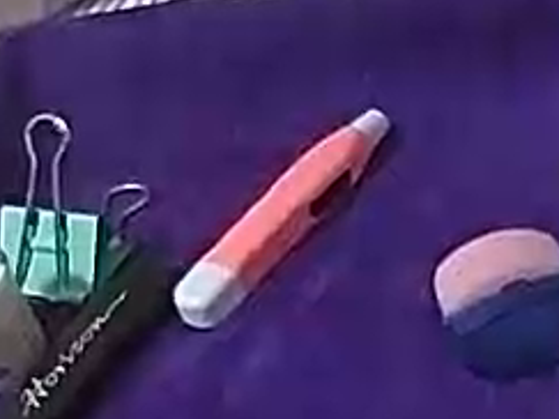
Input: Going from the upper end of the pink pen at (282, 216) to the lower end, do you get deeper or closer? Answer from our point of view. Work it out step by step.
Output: Ends: lower (182, 321); upper (383, 115)
Axis, upper to lower (right, down, forward): (-0.61, 0.62, -0.49)
Result: closer
